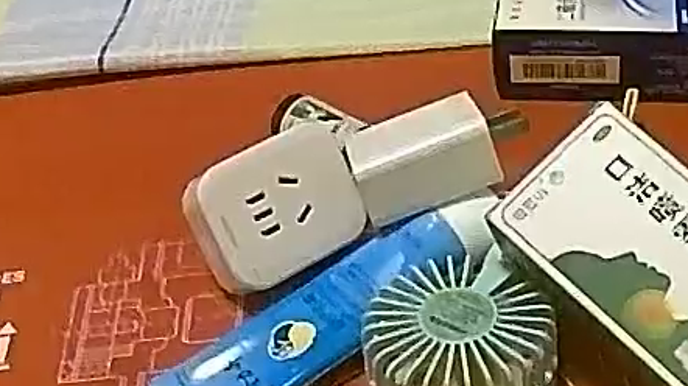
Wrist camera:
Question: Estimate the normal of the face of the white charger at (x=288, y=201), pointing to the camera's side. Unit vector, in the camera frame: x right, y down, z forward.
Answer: [0.34, -0.17, -0.93]

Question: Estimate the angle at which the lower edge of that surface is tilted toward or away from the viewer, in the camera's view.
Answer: 10° toward

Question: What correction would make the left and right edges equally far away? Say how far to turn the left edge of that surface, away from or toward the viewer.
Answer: Turn it 17° away from the viewer

